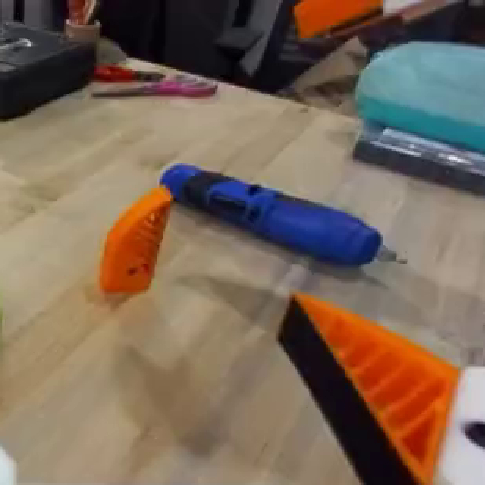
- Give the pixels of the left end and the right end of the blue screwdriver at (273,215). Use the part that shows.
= (162,176) and (399,260)
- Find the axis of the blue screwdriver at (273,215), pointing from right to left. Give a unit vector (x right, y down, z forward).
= (-0.89, -0.39, 0.22)
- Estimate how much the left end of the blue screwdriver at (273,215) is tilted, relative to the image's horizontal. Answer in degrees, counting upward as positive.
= 20
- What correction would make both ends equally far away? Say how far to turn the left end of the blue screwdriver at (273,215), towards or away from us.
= turn it towards us by 12 degrees
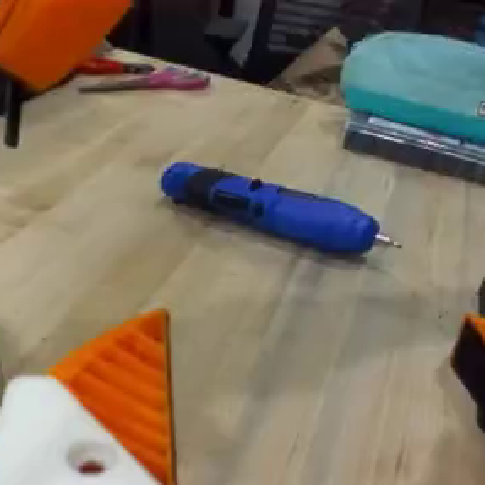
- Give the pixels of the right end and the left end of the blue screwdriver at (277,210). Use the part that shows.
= (398,246) and (162,175)
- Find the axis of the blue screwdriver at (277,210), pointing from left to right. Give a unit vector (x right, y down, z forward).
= (0.93, 0.30, -0.23)
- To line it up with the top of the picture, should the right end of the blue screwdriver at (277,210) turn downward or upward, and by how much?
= turn it up by 17 degrees
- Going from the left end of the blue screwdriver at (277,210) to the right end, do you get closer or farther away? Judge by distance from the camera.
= closer
